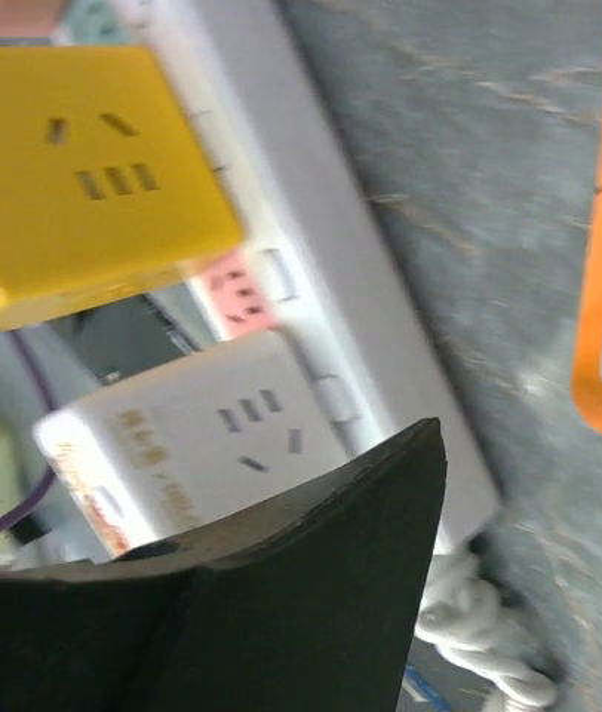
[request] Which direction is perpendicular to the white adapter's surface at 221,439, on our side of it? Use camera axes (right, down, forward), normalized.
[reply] x=0.41, y=-0.19, z=-0.89
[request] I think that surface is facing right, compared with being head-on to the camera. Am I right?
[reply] Yes
